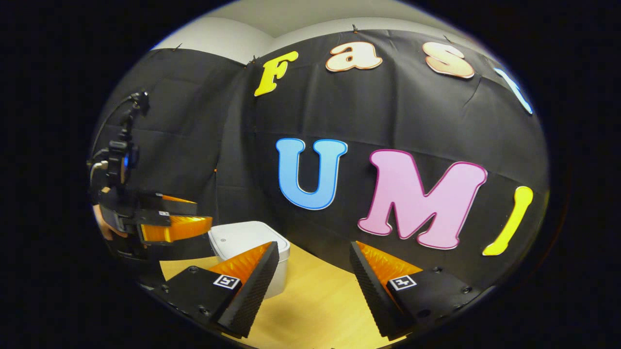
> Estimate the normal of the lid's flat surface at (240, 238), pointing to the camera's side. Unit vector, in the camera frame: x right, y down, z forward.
x=0.09, y=-0.99, z=-0.13
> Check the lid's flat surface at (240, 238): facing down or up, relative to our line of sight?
up
